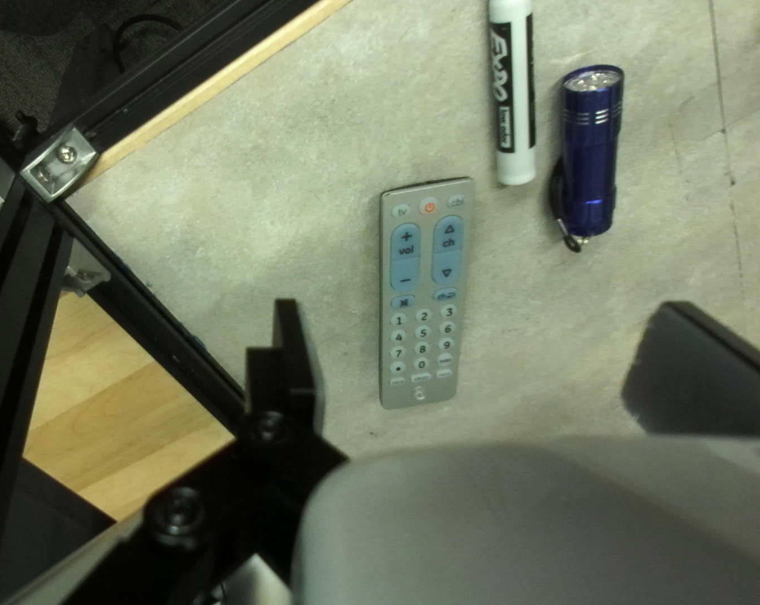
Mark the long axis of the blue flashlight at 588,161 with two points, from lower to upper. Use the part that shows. 576,251 and 601,64
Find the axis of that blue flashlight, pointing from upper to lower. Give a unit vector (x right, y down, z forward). [0.10, 0.73, 0.68]
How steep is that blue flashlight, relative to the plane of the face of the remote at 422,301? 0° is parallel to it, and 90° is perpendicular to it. 7°
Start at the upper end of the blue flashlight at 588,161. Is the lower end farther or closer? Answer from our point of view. farther
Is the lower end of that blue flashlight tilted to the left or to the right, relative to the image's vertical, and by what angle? left by 8°
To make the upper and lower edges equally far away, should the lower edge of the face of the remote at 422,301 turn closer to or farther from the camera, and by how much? turn it closer to the camera by 35°
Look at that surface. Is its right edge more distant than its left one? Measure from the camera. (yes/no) yes
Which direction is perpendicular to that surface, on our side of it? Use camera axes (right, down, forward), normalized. [0.27, 0.54, -0.80]
